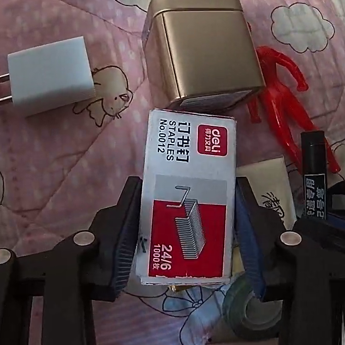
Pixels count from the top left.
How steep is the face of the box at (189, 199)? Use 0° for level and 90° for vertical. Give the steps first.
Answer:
Normal (right, down, forward): x=0.15, y=-0.13, z=-0.98
Up: x=0.23, y=-0.04, z=-0.97
Result: 7 deg
